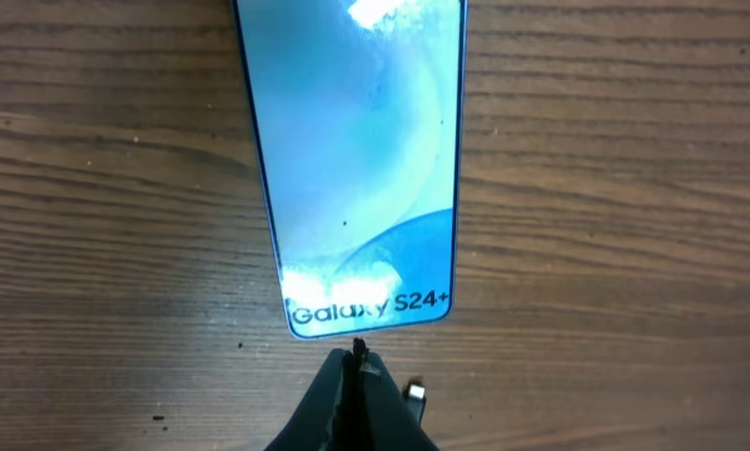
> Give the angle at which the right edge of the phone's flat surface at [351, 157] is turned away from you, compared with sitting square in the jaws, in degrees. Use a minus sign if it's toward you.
8
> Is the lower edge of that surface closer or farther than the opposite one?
Farther
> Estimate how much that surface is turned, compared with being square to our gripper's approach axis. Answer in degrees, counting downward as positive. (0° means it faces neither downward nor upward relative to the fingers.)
0
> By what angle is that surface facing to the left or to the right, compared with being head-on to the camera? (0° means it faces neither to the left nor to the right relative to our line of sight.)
To the right by 7°
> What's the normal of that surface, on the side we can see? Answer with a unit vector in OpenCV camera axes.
x=0.17, y=0.43, z=-0.89
